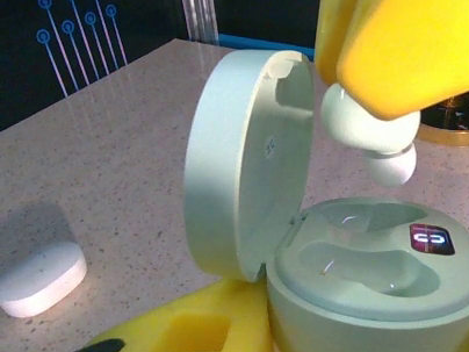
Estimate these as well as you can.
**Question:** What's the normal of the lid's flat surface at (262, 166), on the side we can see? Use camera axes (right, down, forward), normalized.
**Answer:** (0.93, 0.09, -0.35)

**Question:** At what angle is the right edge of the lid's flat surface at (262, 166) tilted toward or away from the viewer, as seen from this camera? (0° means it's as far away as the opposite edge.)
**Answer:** 73 deg away from the viewer

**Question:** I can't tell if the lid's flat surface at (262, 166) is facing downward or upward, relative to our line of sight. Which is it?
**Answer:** downward

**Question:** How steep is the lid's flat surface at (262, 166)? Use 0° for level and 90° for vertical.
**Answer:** 89 deg

